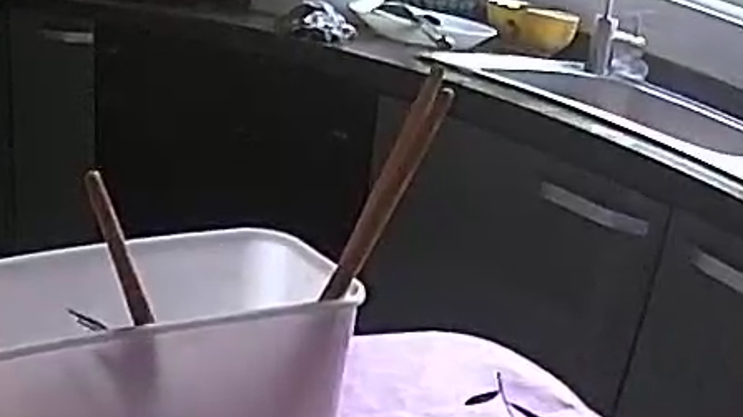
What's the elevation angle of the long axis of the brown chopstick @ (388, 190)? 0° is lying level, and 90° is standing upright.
68 degrees
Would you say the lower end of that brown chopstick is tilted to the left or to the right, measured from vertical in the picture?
left
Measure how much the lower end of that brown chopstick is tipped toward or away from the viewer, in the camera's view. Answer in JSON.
{"direction": "away", "degrees": 3}
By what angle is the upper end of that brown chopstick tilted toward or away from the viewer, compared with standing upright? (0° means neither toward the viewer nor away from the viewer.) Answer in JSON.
{"direction": "away", "degrees": 13}
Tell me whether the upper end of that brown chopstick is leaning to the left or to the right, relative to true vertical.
right
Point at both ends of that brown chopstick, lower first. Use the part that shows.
(331, 304) and (445, 77)
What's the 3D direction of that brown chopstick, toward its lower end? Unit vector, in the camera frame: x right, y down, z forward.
x=-0.44, y=0.89, z=0.08
